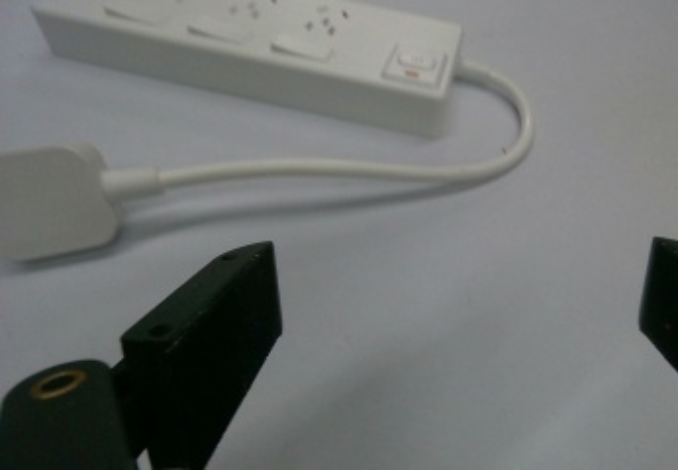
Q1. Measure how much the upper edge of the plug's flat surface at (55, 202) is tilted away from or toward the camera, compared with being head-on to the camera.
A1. 22° toward

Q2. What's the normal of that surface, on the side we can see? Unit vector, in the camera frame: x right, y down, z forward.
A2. (0.25, 0.43, -0.87)

